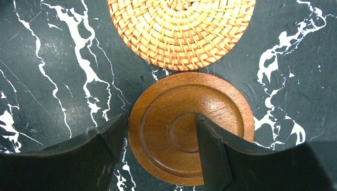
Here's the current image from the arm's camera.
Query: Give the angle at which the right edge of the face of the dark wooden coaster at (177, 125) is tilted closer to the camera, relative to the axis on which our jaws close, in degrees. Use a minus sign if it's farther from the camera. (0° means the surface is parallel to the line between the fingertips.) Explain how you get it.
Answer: Normal (right, down, forward): (-0.05, 0.29, -0.96)
Line between the fingertips: (1.00, -0.01, 0.01)
Result: 4
